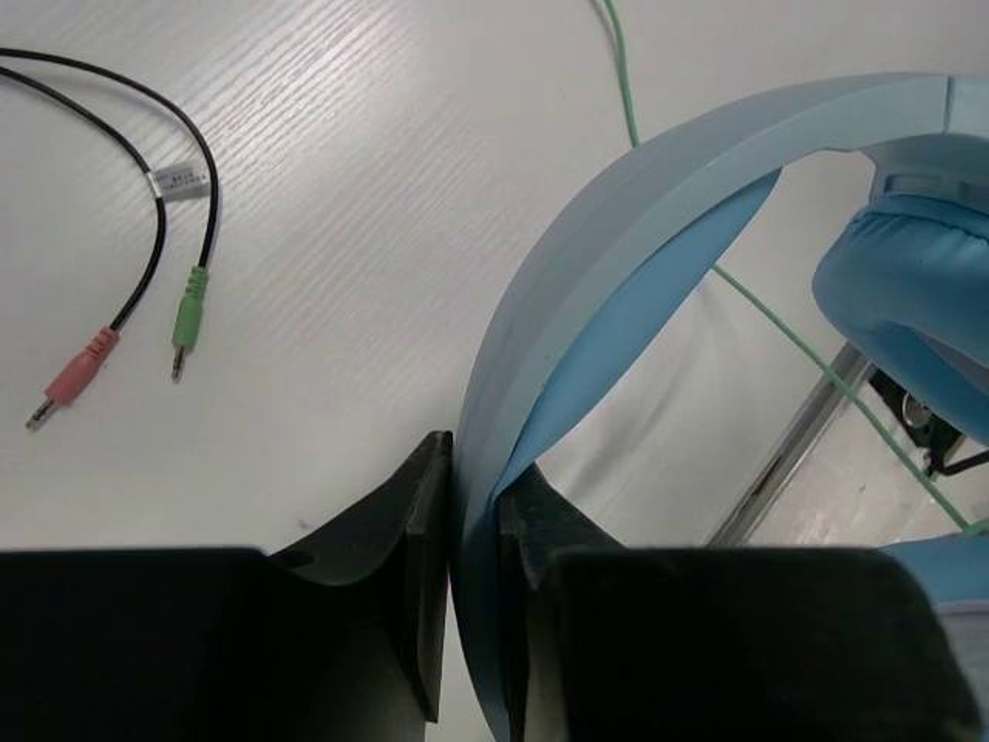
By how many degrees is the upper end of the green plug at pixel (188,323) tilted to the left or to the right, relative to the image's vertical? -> 13 degrees right
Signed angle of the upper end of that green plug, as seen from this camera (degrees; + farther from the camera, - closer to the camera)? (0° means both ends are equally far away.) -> -3
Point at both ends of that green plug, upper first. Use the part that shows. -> (201,266) and (175,381)
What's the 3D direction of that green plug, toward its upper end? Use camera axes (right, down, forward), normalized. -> [0.23, -0.97, -0.01]
